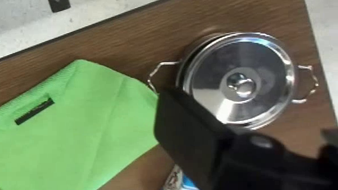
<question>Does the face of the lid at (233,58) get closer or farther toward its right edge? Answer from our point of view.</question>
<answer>Farther.</answer>
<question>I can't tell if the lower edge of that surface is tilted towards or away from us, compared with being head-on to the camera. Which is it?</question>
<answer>Away.</answer>
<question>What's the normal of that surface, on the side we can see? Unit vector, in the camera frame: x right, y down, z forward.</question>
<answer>(0.25, 0.26, -0.93)</answer>
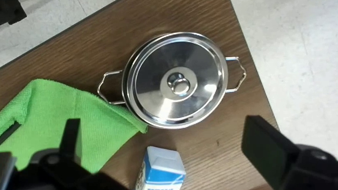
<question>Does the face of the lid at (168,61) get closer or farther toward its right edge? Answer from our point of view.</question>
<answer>Farther.</answer>
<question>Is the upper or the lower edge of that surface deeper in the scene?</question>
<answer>Lower.</answer>
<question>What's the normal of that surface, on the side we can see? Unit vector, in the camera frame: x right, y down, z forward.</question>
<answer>(0.20, 0.33, -0.92)</answer>
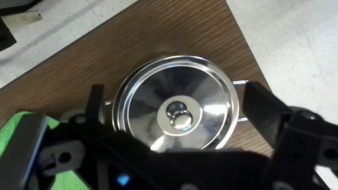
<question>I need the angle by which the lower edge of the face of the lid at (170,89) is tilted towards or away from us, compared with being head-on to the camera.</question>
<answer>Away by 17°.</answer>
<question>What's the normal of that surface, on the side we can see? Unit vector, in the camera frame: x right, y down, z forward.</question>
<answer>(0.14, 0.32, -0.94)</answer>
